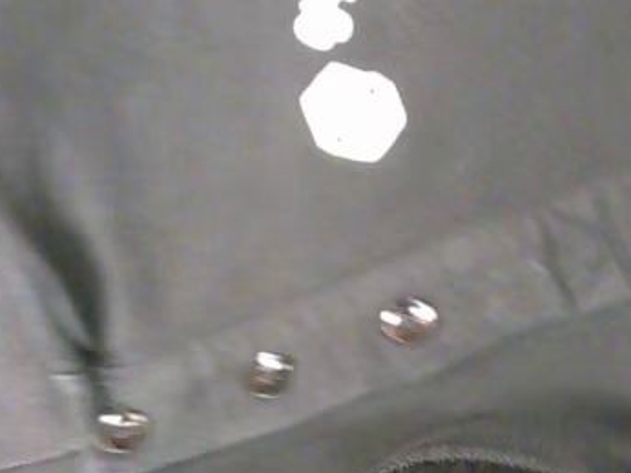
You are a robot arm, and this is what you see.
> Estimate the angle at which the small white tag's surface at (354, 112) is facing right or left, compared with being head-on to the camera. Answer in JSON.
{"direction": "left", "degrees": 9}
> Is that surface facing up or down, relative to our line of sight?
Up
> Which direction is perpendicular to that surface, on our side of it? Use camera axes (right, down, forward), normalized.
(-0.20, -0.18, -0.96)
